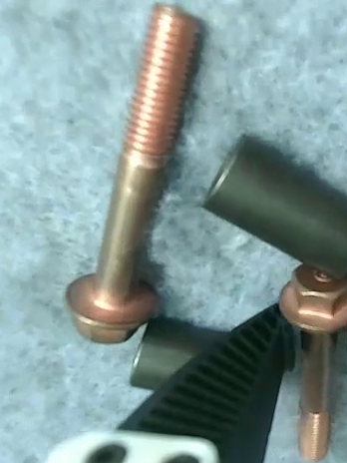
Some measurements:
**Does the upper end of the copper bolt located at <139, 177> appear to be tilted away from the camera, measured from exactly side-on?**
no

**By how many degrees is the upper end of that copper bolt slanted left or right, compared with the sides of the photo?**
14 degrees right

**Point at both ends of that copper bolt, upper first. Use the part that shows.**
<179, 8> and <99, 342>

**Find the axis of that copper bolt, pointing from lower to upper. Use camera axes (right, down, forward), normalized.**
(0.24, -0.86, -0.46)

